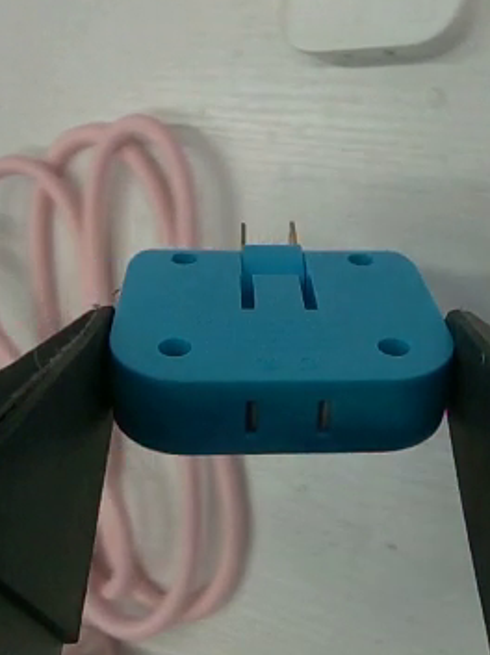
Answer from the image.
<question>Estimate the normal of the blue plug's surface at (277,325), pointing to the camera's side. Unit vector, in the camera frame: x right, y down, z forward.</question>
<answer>(0.01, -0.84, -0.55)</answer>
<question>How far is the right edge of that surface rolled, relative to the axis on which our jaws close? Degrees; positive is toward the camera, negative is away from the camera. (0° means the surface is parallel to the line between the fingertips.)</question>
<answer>-2</answer>
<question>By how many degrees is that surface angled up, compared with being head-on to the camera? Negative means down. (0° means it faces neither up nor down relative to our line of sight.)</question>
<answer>57</answer>
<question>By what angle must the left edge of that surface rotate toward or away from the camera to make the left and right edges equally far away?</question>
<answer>Turn it 3° away from the camera.</answer>
